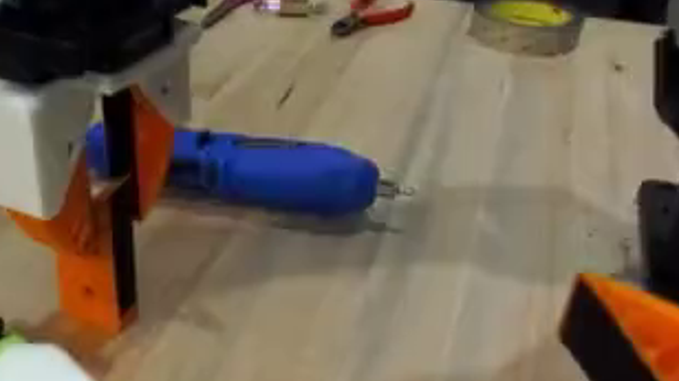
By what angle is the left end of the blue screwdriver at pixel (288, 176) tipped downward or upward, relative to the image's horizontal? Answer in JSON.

{"direction": "up", "degrees": 7}

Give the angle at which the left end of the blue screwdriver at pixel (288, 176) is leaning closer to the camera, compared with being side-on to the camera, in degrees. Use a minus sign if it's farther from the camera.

-9

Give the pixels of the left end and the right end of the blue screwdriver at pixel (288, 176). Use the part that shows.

(170, 161) and (411, 191)

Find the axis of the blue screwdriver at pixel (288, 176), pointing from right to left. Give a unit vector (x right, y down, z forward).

(-0.99, -0.13, 0.09)

